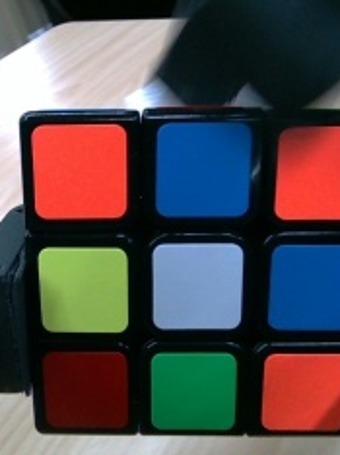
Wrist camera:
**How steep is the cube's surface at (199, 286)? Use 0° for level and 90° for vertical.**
61 degrees

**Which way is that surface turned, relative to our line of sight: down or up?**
down

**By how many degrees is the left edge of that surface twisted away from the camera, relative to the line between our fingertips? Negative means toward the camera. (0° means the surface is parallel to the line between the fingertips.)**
3

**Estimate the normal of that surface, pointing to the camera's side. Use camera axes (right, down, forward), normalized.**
[0.02, 0.23, -0.97]

